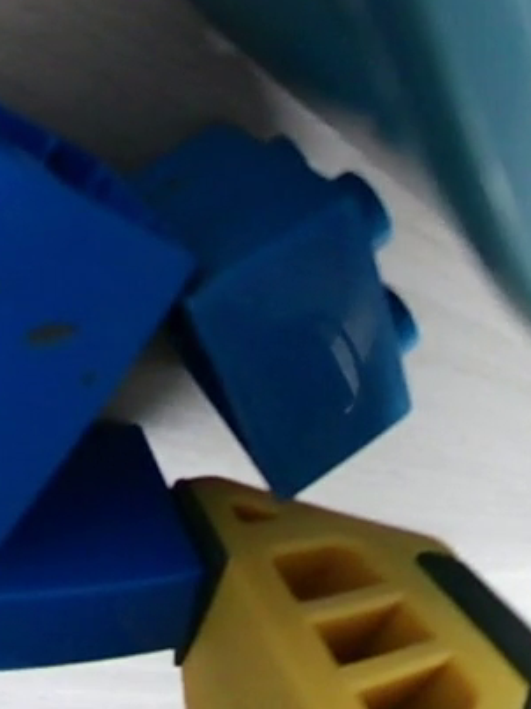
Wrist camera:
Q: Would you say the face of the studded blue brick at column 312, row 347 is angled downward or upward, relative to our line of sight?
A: downward
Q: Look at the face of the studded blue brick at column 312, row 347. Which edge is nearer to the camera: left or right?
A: the left edge
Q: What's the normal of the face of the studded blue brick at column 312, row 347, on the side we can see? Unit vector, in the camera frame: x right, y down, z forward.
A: [0.46, 0.45, -0.77]
